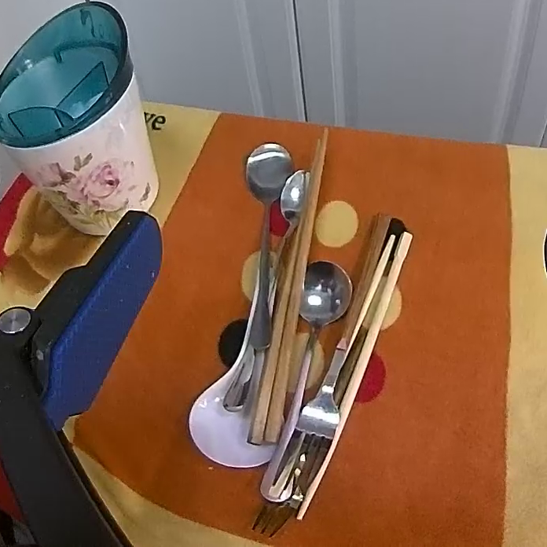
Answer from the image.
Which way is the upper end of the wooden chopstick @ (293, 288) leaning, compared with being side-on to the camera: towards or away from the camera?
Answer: Away
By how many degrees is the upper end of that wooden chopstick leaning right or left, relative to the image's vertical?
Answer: Right by 12 degrees
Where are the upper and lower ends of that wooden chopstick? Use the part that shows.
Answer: (326, 129) and (261, 444)
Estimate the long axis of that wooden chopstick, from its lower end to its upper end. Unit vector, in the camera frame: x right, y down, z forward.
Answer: [0.21, -0.89, 0.41]
